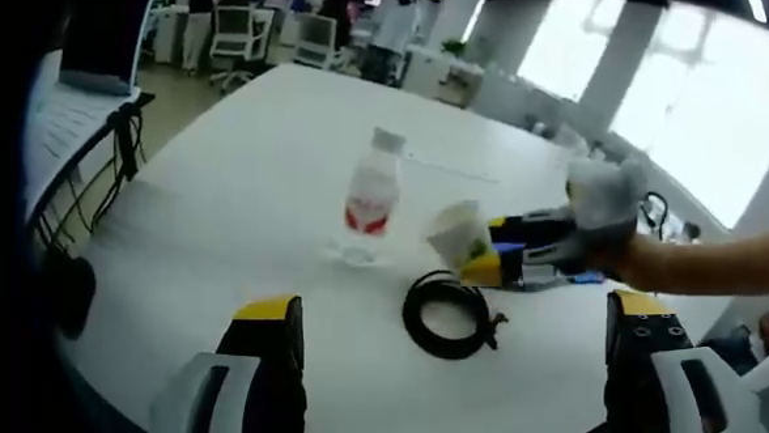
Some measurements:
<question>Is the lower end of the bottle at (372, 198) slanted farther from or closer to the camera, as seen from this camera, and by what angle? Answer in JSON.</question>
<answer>{"direction": "farther", "degrees": 30}</answer>
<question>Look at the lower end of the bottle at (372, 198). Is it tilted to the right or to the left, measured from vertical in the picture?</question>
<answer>Left.</answer>
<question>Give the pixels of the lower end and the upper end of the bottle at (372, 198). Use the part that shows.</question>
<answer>(357, 265) and (391, 131)</answer>
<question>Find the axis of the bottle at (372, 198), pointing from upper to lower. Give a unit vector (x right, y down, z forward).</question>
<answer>(-0.23, 0.82, 0.52)</answer>
